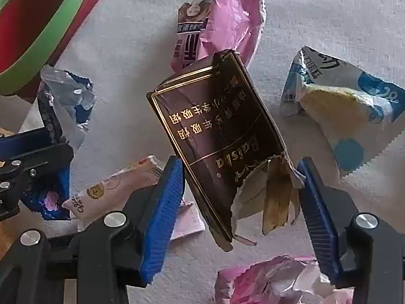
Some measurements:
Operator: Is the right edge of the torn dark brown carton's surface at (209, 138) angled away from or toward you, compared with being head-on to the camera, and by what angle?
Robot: Away by 9 degrees
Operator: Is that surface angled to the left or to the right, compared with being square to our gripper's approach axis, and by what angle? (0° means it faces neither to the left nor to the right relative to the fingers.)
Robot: Right by 17 degrees
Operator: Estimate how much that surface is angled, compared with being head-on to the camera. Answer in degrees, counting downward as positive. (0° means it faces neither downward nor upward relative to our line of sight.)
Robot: -5
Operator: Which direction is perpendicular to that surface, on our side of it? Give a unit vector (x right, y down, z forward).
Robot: x=0.14, y=-0.03, z=-0.99
